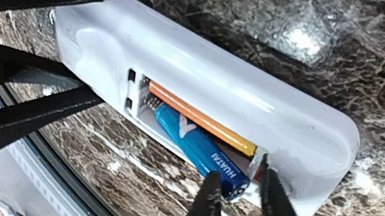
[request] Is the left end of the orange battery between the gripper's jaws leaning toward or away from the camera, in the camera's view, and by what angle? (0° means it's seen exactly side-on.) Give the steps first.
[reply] Ends: left (148, 84); right (255, 152)
Axis, right to left (right, down, forward): (-0.79, -0.51, 0.34)
Result: 18° away.
